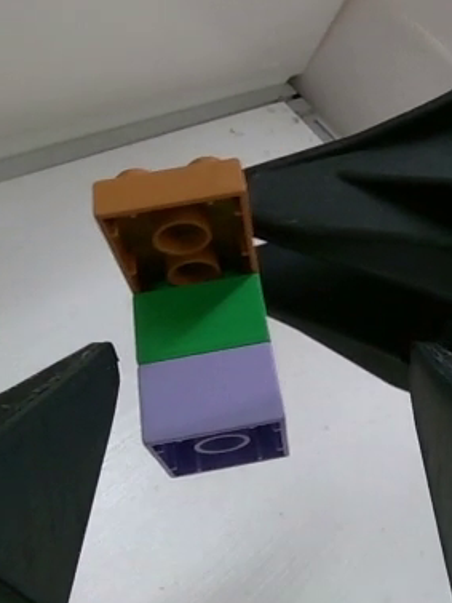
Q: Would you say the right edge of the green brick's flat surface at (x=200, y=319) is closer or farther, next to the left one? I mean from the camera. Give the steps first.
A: Normal (right, down, forward): (-0.15, -0.44, -0.89)
Result: Closer.
